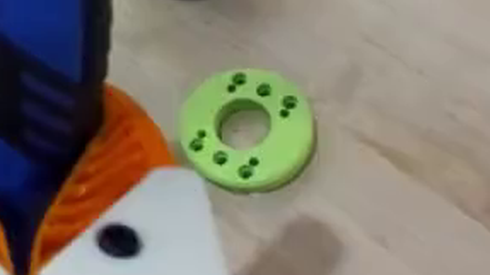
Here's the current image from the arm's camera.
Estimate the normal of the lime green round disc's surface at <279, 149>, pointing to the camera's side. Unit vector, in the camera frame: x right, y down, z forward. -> x=-0.10, y=-0.34, z=-0.94
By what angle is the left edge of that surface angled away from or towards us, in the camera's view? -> 3 degrees away from us
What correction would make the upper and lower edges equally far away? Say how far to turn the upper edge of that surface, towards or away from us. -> Turn it 19 degrees towards us
